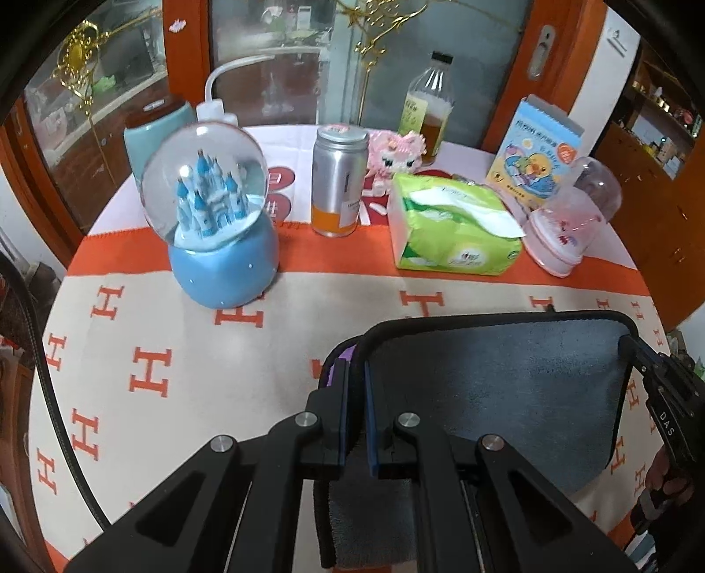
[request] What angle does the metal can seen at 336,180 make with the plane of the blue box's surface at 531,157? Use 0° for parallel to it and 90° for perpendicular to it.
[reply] 10°
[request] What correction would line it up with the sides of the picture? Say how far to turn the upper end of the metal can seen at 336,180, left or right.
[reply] turn it 8° left
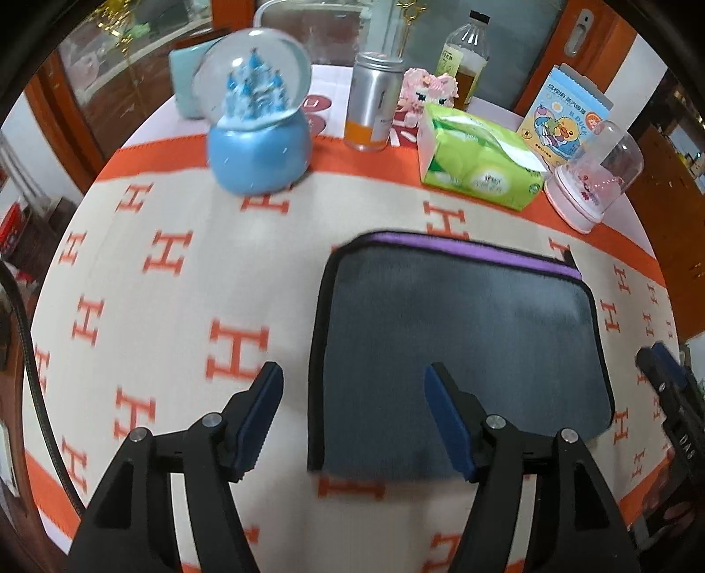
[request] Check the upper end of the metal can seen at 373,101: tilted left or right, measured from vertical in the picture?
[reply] right
